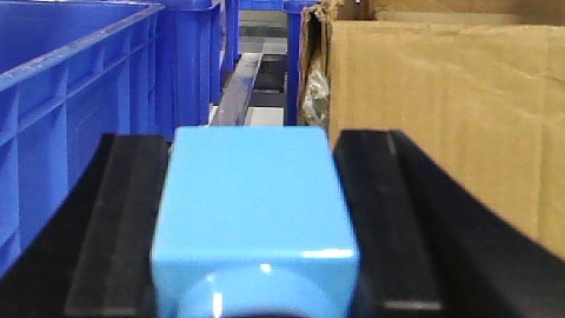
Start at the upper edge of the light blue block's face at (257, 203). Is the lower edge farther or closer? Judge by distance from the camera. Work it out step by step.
Normal (right, down, forward): [0.06, -0.84, -0.54]
Result: closer
